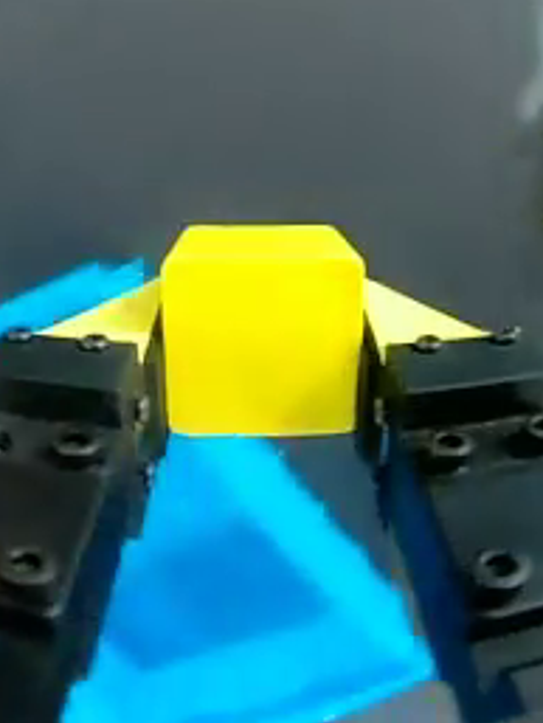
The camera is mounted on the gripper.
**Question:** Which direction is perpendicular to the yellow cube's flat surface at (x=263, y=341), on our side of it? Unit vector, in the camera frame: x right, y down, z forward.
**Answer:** (0.01, 0.39, -0.92)

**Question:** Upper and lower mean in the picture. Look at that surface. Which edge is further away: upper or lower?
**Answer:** lower

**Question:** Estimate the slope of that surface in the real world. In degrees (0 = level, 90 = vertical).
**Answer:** 5°

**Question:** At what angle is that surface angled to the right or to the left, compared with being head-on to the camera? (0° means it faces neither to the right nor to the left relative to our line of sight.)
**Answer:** 0°

